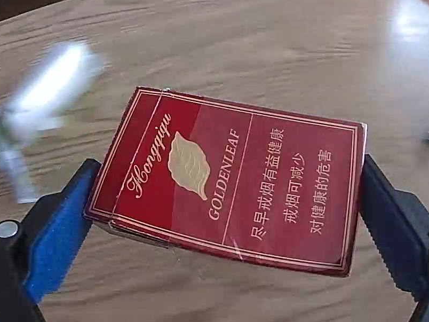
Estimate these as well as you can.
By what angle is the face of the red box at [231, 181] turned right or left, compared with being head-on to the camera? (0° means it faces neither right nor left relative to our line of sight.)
0 degrees
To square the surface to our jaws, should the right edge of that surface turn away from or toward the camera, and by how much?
Turn it away from the camera by 2 degrees
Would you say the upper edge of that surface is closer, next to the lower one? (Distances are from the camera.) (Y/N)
N
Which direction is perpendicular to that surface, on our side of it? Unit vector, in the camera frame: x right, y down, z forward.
(-0.04, -0.42, -0.91)
